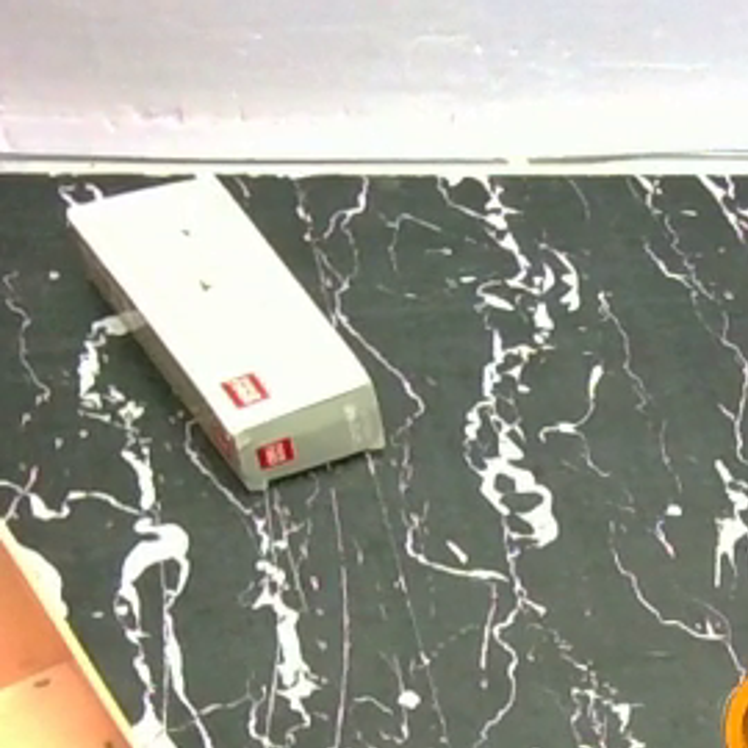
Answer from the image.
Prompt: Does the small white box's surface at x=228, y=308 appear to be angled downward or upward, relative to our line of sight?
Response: Upward

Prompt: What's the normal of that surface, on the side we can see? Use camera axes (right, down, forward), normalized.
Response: (0.00, -0.64, -0.77)

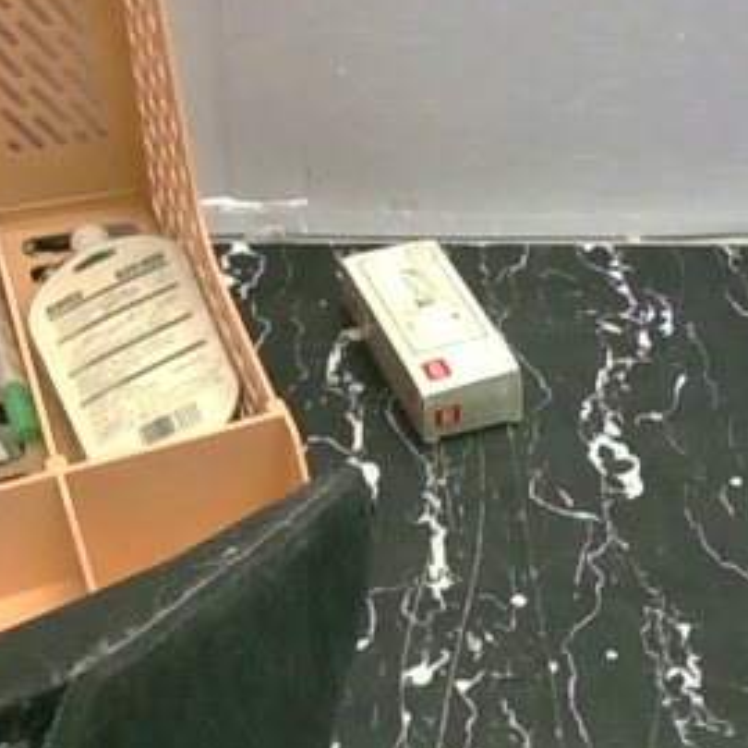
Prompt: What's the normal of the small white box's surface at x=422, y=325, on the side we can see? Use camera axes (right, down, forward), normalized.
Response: (-0.01, -0.70, -0.71)

